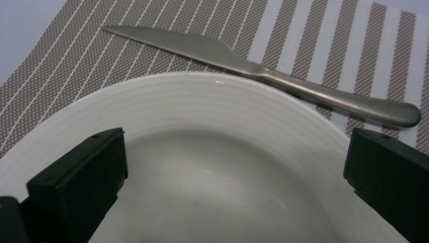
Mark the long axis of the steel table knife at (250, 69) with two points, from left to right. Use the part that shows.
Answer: (103, 17) and (414, 128)
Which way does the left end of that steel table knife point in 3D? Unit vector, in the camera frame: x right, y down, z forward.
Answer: [-0.93, -0.36, 0.10]
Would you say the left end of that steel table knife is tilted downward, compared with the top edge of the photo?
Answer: nope
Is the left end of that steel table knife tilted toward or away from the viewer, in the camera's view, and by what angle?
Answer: 3° away from the viewer
